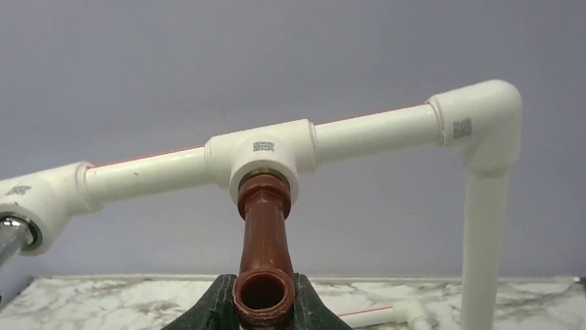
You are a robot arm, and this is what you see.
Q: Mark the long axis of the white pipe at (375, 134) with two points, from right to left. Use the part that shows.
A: (439, 120) and (316, 147)
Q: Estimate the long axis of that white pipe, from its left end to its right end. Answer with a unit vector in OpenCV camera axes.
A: (0.98, -0.21, -0.03)
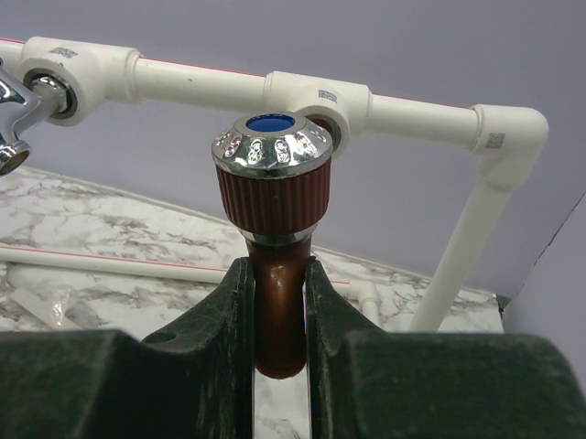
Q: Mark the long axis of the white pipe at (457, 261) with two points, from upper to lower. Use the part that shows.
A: (495, 184) and (419, 335)
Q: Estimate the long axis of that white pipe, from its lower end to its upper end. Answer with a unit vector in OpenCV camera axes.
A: (0.10, -0.80, -0.59)
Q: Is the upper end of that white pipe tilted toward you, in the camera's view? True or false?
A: true
